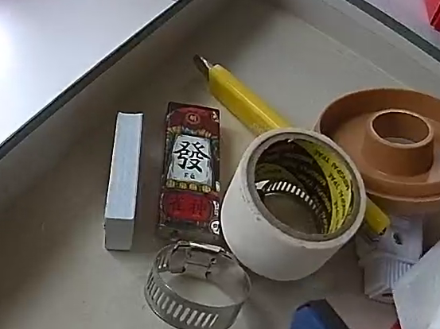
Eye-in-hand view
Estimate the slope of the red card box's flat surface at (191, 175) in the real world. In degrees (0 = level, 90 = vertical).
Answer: 4°.
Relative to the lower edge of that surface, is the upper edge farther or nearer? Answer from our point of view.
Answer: Farther.
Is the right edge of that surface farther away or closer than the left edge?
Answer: Farther away.
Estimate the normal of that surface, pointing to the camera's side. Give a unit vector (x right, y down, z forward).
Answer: (0.24, -0.60, -0.76)
